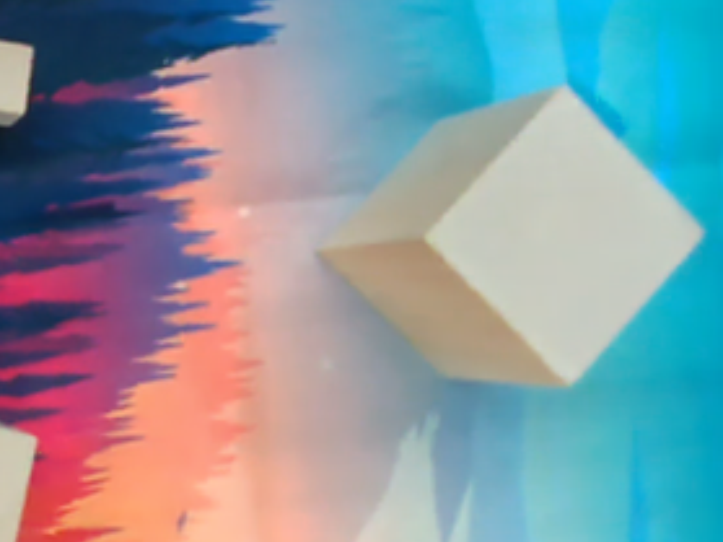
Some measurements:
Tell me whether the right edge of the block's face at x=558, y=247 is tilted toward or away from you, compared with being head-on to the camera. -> away
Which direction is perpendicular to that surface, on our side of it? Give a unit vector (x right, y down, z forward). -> x=0.47, y=-0.05, z=-0.88
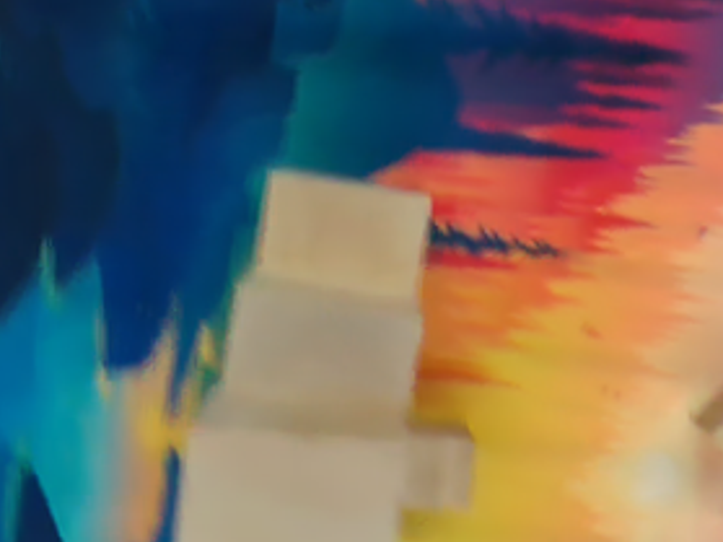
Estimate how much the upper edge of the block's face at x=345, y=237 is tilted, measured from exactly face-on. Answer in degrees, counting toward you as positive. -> 6
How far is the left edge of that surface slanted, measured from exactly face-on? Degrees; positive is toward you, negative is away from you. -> 0
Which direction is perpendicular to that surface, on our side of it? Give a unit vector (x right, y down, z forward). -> x=0.01, y=0.12, z=-0.99
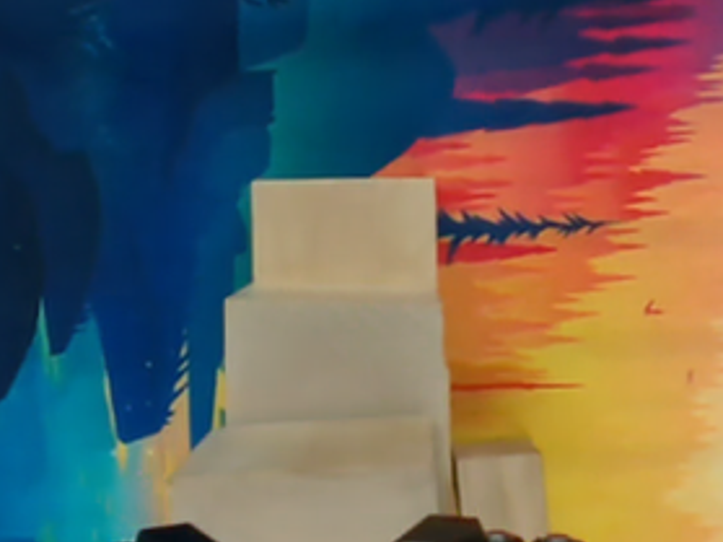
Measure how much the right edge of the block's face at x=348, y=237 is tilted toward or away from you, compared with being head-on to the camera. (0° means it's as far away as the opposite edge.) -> toward by 2 deg
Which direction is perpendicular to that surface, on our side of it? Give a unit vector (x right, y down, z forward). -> x=-0.03, y=0.08, z=-1.00
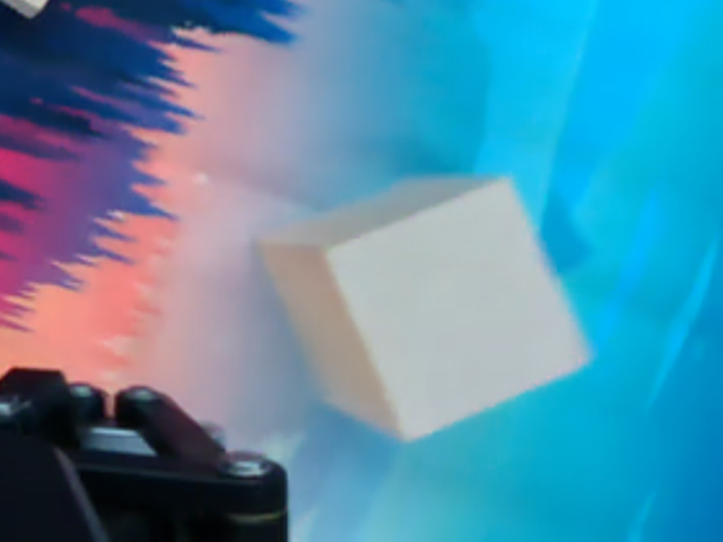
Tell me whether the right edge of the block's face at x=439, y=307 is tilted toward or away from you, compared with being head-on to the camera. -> away
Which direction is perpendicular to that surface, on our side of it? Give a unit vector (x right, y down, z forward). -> x=0.40, y=0.05, z=-0.92
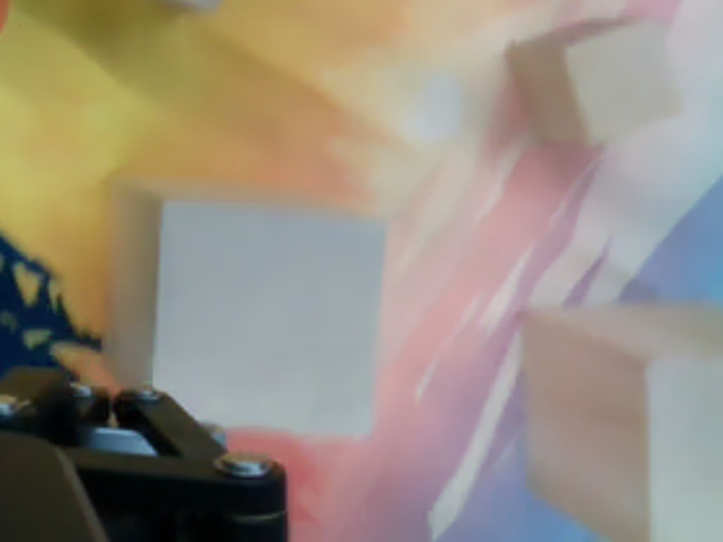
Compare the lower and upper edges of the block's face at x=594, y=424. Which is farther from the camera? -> lower
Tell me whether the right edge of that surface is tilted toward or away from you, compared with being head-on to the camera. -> toward
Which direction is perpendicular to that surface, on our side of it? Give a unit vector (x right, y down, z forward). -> x=-0.92, y=0.09, z=-0.37
